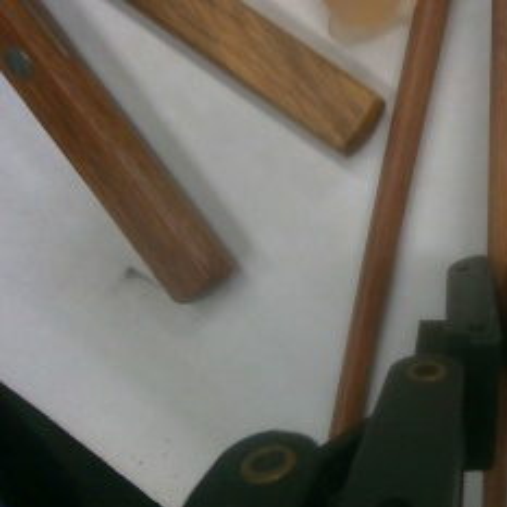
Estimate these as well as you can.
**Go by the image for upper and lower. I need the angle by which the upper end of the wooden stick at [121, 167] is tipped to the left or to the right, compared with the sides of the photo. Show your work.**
Ends: upper [1, 2]; lower [207, 290]
Result: to the left by 35 degrees

